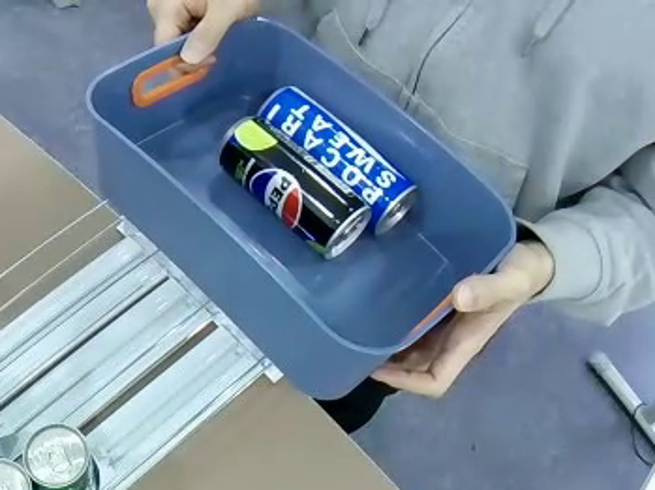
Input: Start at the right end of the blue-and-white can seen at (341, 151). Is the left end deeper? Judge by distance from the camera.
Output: yes
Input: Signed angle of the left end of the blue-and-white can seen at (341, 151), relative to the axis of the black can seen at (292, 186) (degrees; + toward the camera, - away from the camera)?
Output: 0
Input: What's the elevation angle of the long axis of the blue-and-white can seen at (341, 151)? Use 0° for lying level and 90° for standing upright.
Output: 2 degrees
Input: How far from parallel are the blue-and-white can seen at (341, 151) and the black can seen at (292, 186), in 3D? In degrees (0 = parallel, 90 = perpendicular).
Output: 0 degrees
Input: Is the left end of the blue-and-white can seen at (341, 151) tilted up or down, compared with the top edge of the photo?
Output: up
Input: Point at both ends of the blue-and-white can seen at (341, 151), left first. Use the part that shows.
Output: (268, 96) and (410, 210)
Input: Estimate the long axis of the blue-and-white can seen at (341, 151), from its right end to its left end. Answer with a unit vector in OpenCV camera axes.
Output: x=-0.73, y=-0.65, z=0.23
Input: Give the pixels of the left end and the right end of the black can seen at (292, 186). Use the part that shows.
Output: (227, 134) and (354, 241)
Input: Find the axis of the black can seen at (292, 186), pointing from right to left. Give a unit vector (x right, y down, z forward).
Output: x=-0.72, y=-0.65, z=0.23
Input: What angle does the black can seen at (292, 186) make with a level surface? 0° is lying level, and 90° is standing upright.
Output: 2 degrees
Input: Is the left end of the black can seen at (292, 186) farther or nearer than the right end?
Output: farther
